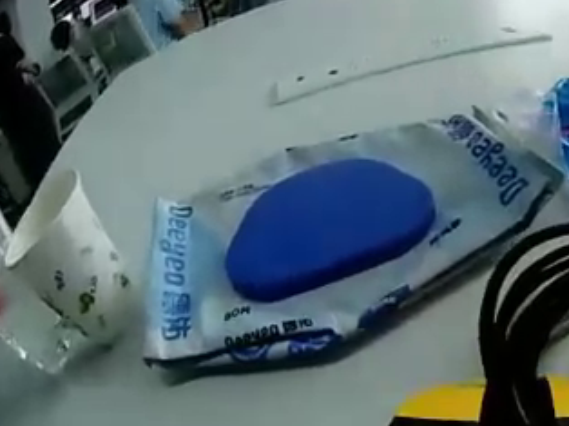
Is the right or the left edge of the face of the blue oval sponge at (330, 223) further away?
The left edge.
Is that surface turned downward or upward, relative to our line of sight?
Upward.
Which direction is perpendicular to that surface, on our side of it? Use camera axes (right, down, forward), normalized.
[-0.34, -0.67, -0.66]
